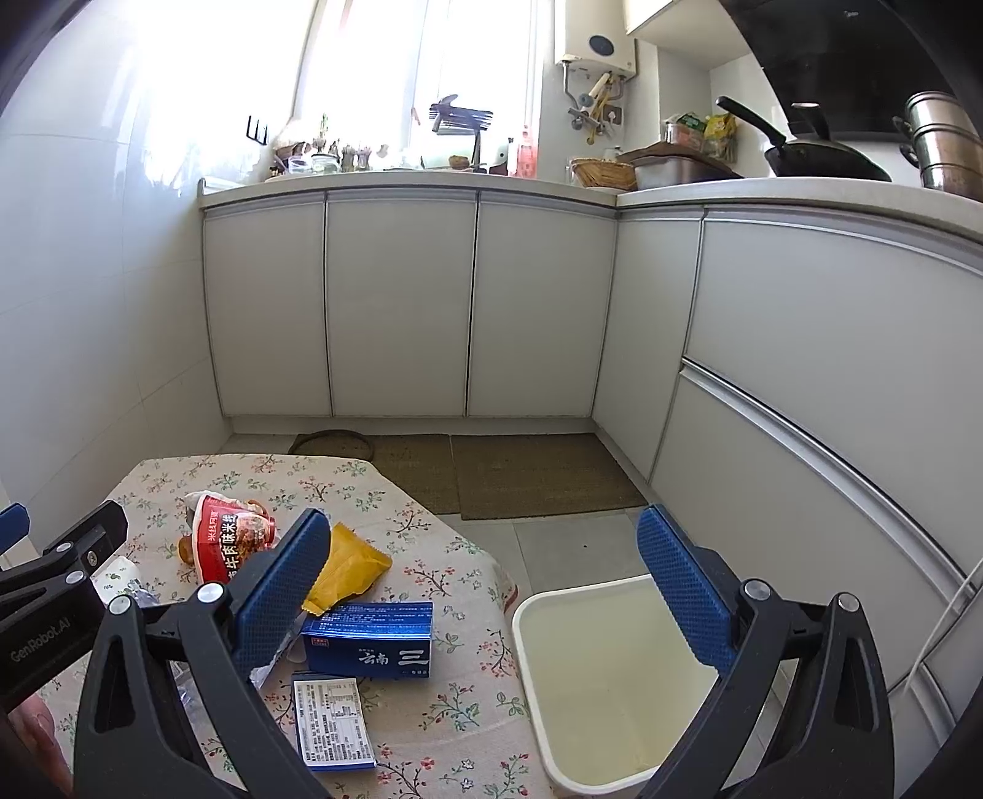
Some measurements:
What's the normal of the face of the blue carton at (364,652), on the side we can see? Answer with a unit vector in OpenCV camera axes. x=0.21, y=-0.10, z=-0.97
